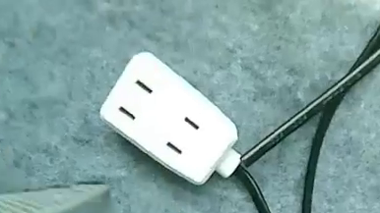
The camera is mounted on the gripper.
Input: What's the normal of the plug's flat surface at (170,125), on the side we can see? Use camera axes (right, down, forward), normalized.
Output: (-0.08, 0.08, -0.99)
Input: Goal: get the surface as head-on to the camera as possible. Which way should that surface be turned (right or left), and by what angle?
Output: Turn it right by 7 deg
